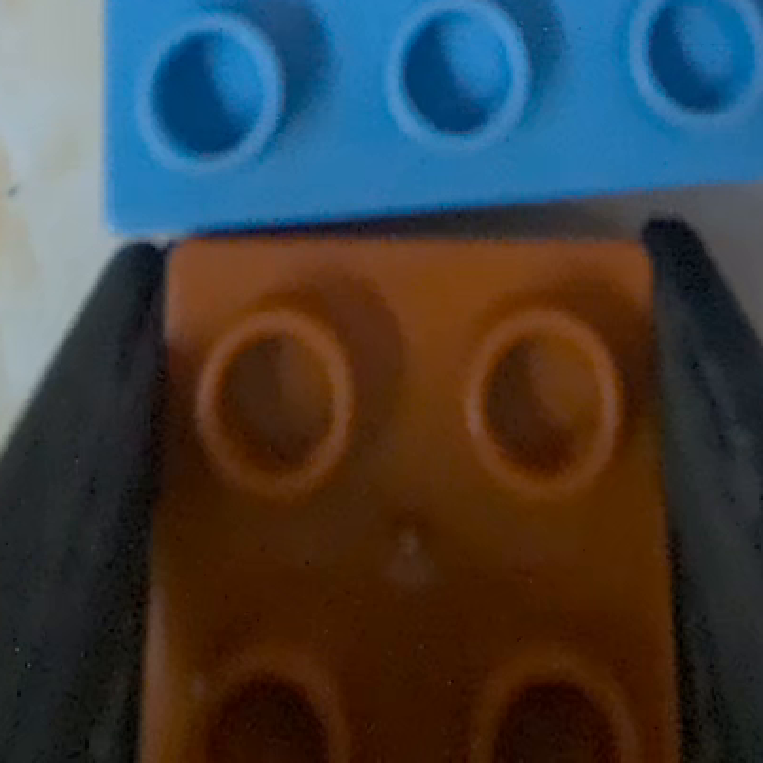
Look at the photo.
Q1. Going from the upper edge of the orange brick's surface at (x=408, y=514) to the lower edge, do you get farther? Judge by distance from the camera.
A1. yes

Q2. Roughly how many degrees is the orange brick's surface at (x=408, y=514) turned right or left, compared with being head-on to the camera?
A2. right by 1°

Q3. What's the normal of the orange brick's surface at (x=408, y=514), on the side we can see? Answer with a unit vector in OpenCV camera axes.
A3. x=0.00, y=0.12, z=-0.99

